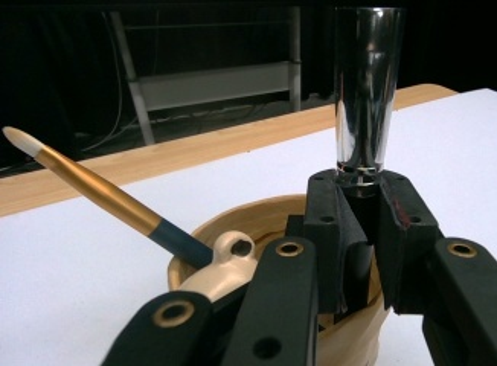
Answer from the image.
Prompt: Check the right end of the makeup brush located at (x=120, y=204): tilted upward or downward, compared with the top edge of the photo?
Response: Down.

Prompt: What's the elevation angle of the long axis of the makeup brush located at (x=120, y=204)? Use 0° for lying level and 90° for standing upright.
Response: 46°.

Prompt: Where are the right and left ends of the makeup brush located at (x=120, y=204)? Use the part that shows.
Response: (x=209, y=263) and (x=4, y=128)

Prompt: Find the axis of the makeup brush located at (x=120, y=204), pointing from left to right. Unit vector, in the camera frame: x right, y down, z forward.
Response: (0.73, 0.63, 0.25)

